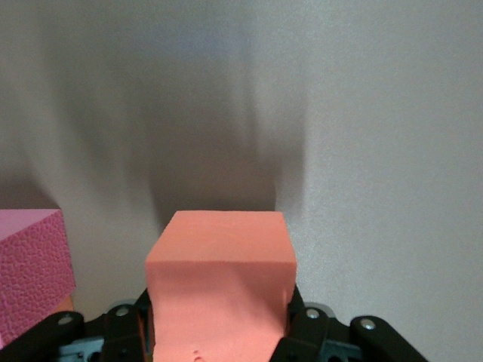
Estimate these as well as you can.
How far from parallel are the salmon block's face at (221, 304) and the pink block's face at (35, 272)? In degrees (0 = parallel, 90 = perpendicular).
87 deg.
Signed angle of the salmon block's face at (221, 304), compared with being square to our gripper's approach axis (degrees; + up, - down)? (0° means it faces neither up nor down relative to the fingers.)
-9
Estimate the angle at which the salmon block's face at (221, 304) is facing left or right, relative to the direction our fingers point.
0 deg.
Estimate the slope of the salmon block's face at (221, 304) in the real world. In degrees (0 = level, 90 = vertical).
2 deg.
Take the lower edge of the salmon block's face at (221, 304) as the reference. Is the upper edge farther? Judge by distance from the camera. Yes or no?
No.
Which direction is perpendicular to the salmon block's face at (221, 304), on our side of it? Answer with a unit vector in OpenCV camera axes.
(-0.01, 0.23, -0.97)
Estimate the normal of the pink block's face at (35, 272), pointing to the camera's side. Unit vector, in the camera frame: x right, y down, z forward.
(1.00, 0.00, -0.06)
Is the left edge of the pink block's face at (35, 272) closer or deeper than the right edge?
Closer.
